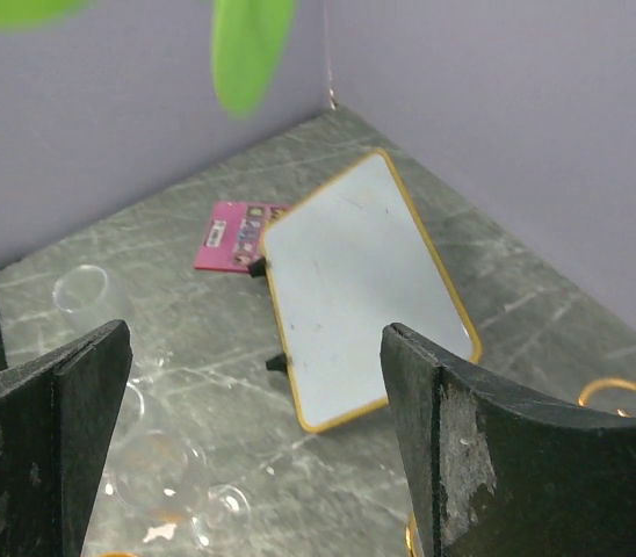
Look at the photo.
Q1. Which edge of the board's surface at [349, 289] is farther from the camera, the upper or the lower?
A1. upper

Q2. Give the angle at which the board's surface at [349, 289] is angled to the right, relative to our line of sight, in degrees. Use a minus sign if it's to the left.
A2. -33

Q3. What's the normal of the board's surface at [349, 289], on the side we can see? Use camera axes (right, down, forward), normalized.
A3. x=-0.56, y=-0.33, z=-0.75

